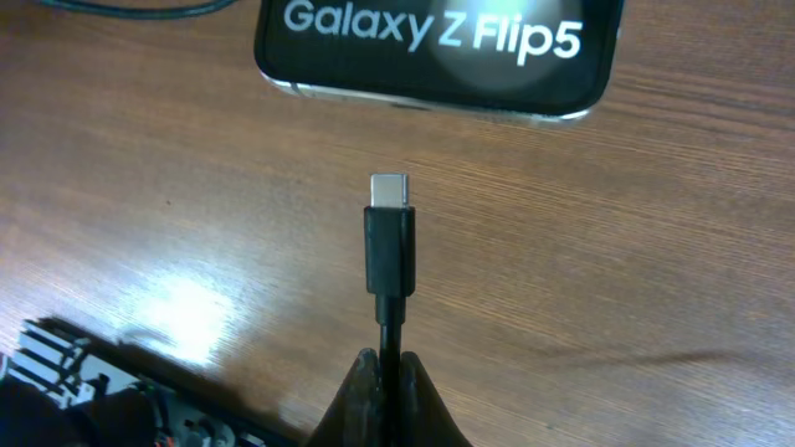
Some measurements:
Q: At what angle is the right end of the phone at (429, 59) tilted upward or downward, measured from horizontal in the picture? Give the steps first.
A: Ends: right (611, 69); left (254, 50)
Result: 3° down
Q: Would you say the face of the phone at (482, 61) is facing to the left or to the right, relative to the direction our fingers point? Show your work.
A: Normal (right, down, forward): x=-0.20, y=-0.01, z=-0.98
Fingers: x=0.00, y=-0.42, z=0.91
Result: left
